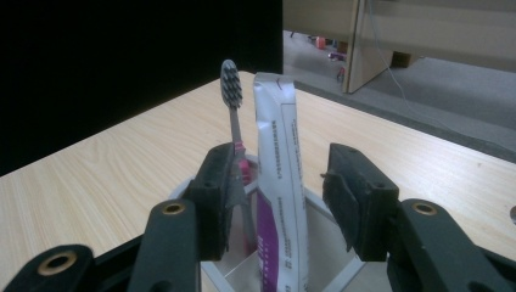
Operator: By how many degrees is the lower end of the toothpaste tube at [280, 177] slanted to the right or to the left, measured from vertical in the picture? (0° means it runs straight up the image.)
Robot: to the right by 3°
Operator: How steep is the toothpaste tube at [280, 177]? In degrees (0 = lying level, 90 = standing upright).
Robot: 62°
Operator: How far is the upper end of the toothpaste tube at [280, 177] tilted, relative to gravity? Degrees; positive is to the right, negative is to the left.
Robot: -1
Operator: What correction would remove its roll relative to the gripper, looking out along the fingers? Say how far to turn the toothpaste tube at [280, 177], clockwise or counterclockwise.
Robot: turn it clockwise by 4°
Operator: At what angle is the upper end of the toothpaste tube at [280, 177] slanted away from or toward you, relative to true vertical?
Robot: away from me by 28°
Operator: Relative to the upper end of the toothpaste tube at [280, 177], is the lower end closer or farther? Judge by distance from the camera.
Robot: farther
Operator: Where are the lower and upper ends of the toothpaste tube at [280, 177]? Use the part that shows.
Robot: [286, 291] and [274, 72]
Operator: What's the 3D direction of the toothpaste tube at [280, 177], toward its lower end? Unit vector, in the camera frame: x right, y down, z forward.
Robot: x=0.07, y=0.98, z=0.19
